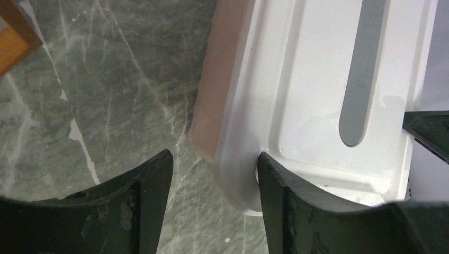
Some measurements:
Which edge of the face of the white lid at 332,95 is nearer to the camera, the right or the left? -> Left
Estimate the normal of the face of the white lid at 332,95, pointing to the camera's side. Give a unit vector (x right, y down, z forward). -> [0.41, 0.04, -0.91]
